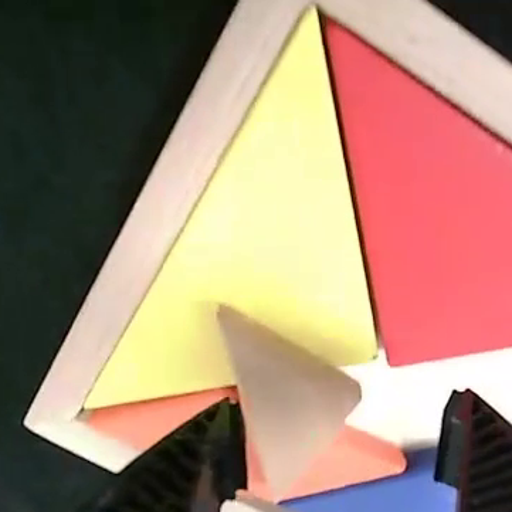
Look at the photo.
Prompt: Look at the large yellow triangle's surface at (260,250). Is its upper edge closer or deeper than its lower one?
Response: closer

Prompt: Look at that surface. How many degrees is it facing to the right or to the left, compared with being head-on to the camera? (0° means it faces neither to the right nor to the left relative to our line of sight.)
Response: 1 degree to the left

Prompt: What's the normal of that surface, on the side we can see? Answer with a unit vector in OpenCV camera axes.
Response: (-0.03, 0.39, -0.92)

